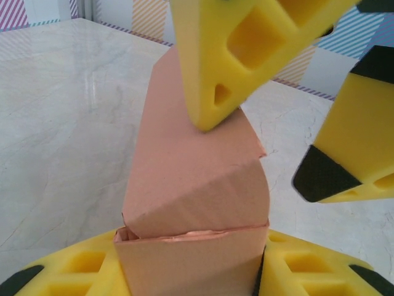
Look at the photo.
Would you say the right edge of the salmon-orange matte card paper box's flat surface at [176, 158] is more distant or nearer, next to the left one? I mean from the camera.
Nearer.

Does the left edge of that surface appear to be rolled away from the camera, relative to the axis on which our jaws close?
Yep.

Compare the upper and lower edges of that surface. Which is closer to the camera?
The lower edge.

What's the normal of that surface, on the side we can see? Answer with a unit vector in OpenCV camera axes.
x=-0.36, y=-0.68, z=-0.64

